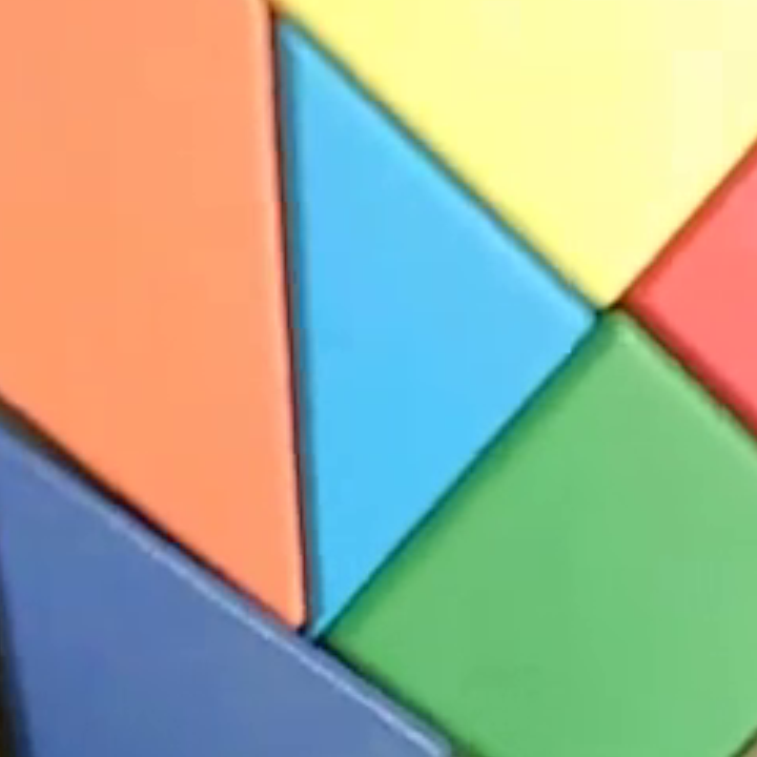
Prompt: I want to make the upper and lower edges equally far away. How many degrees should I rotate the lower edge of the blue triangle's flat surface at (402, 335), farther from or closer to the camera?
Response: turn it 5 deg closer to the camera

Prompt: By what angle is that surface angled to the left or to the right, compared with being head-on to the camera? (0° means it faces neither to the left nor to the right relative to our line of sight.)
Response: 15 deg right

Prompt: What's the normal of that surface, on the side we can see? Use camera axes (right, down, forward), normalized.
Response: (0.24, 0.11, -0.97)

